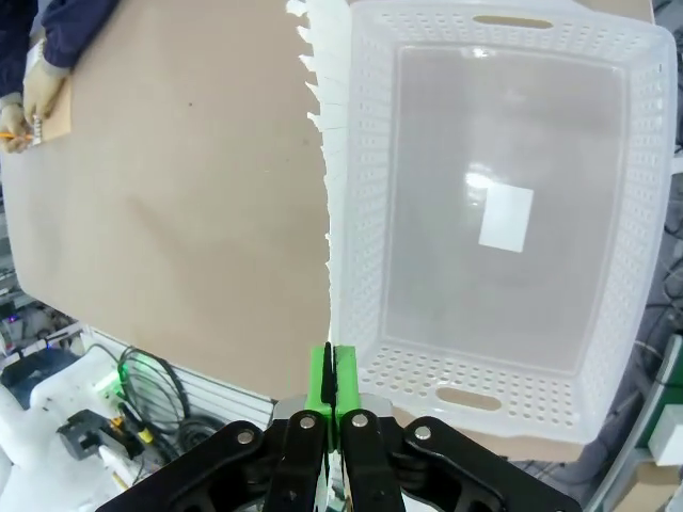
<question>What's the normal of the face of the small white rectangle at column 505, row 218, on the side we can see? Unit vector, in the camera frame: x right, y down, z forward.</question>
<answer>[-0.40, 0.26, -0.88]</answer>
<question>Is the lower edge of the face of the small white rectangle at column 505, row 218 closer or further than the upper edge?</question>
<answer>Further.</answer>
